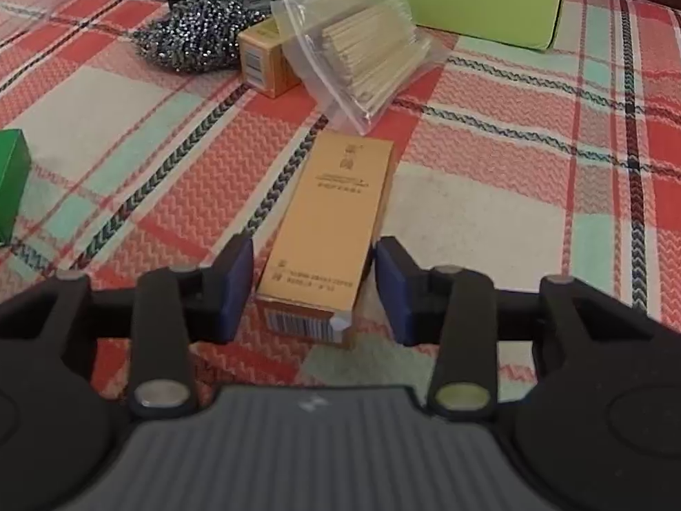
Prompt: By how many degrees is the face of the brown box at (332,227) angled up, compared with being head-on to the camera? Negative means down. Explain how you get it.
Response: Normal (right, down, forward): [0.02, -0.60, -0.80]
Result: 40

